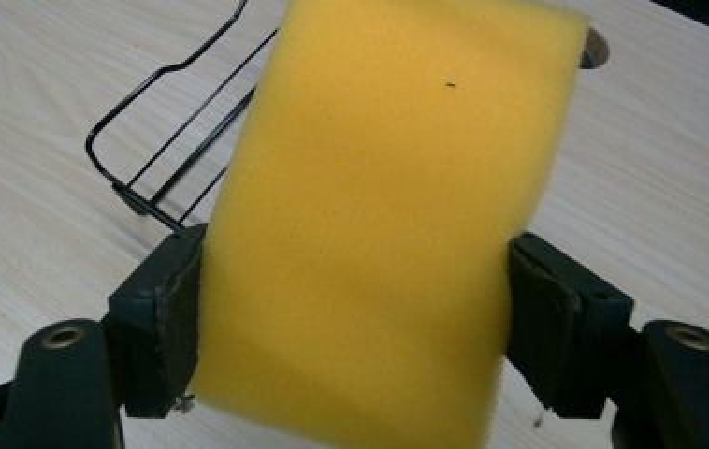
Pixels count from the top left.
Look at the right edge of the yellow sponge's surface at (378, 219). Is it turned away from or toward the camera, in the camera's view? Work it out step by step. Normal (right, down, forward): [0.10, -0.05, -0.99]
Result: Away from the camera.
